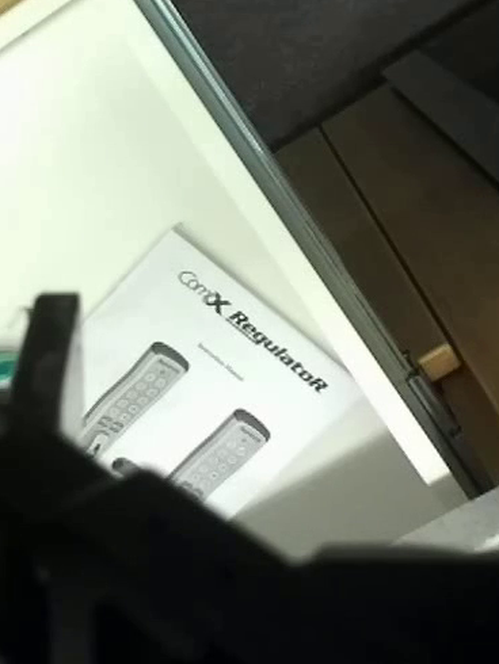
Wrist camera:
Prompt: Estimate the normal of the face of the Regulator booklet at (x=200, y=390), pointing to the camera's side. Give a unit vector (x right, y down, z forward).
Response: [0.04, 0.45, -0.89]

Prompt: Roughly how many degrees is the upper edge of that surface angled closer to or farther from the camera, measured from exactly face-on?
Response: 30 degrees closer.

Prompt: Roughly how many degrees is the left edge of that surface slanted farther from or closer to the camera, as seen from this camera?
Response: 0 degrees.

